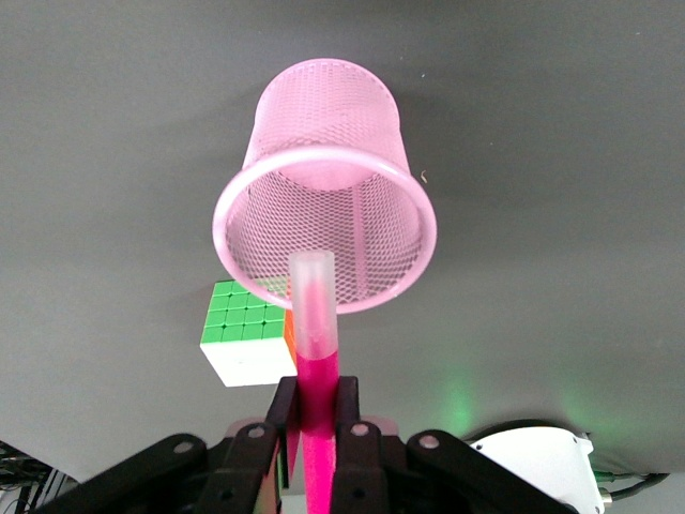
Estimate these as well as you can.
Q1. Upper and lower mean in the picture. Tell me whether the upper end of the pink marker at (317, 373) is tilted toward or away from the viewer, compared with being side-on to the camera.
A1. toward the viewer

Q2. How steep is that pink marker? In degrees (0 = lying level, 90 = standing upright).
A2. 28 degrees

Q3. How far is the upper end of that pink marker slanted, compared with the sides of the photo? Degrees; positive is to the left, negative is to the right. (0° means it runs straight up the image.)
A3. 2

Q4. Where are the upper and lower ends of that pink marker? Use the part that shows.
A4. (313, 251) and (321, 513)

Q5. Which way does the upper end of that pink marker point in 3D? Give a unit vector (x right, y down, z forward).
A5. [-0.01, -0.96, -0.29]

